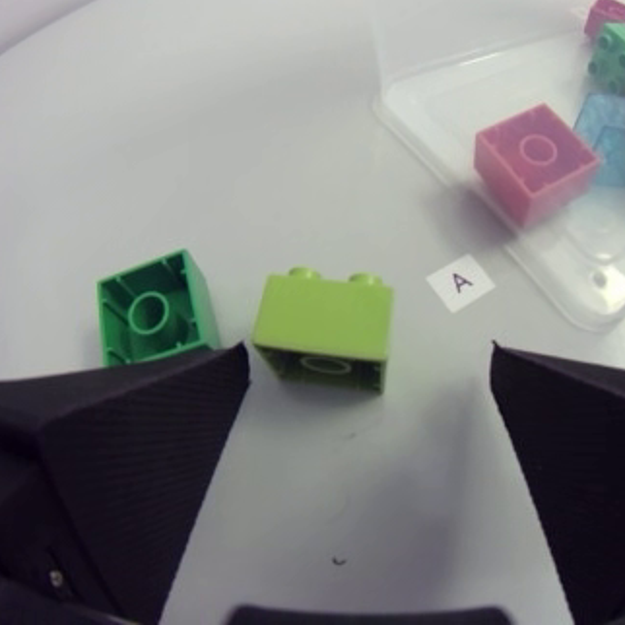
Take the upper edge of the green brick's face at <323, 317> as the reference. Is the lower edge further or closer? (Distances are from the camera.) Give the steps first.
Normal (right, down, forward): (-0.12, -0.35, -0.93)
Result: closer
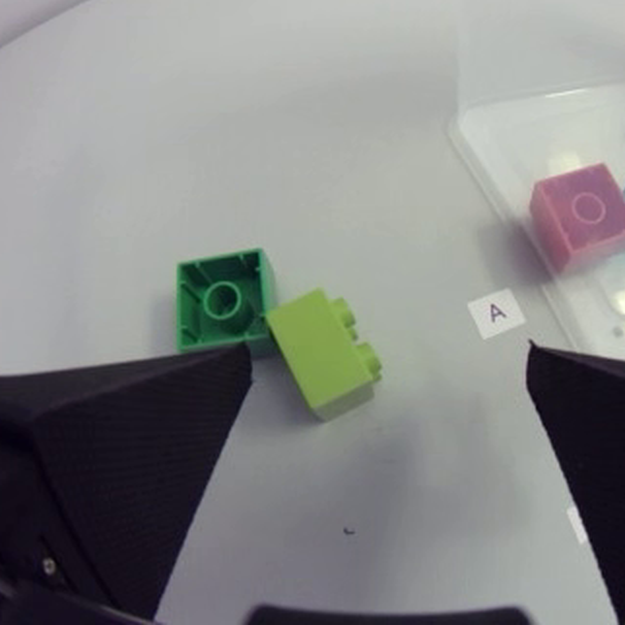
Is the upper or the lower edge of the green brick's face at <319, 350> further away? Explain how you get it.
Normal (right, down, forward): (-0.06, -0.36, -0.93)
Result: upper
